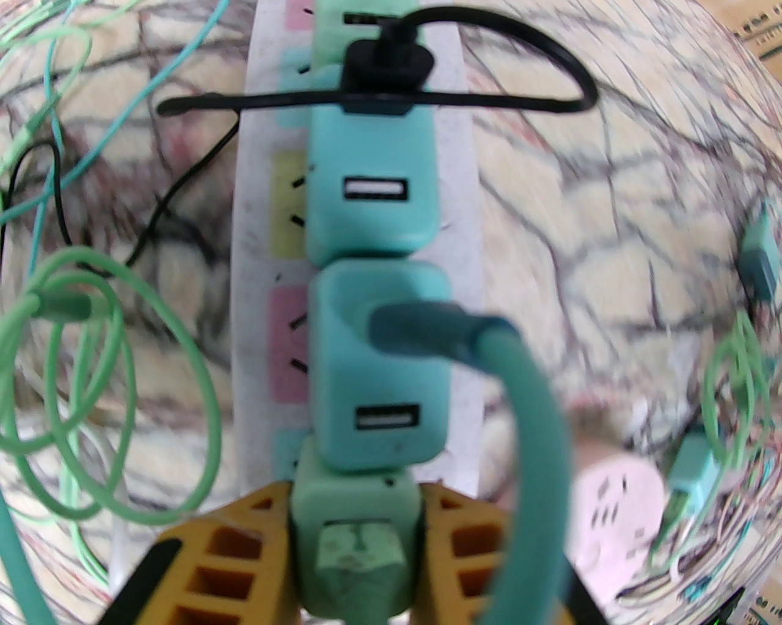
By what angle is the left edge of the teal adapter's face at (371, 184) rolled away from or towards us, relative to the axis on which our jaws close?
Towards us by 4 degrees
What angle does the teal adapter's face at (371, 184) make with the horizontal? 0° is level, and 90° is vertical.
3 degrees
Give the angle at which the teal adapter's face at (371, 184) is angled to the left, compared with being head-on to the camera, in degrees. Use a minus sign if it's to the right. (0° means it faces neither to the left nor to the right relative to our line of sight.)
-9
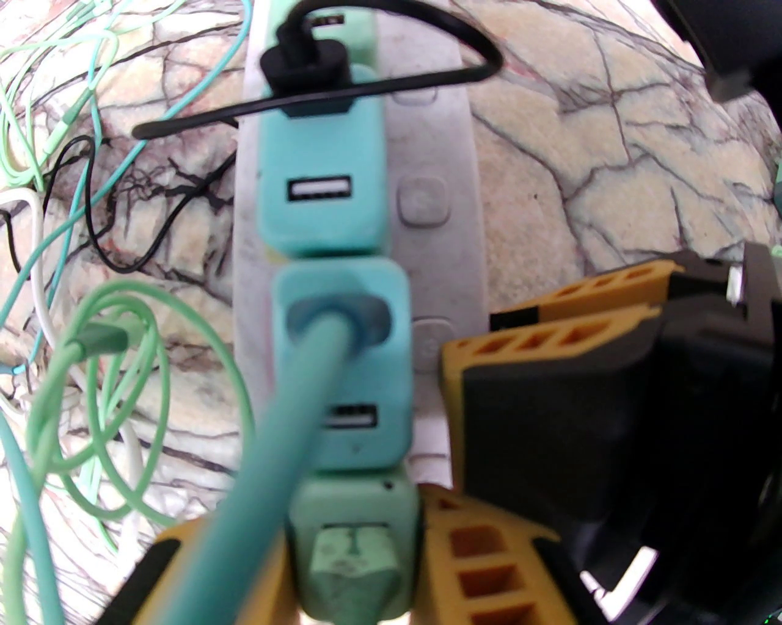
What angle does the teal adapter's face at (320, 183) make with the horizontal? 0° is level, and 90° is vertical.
3 degrees
